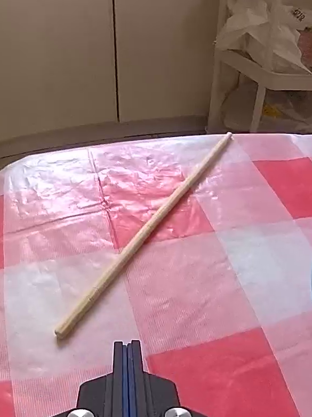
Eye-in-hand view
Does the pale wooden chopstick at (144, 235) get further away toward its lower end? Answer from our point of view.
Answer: no
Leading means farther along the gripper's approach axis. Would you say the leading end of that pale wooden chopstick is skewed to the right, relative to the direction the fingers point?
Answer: yes
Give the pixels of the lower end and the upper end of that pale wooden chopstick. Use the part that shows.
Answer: (56, 337) and (231, 133)
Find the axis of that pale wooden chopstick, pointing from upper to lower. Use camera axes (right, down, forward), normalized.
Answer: (-0.51, 0.57, -0.65)
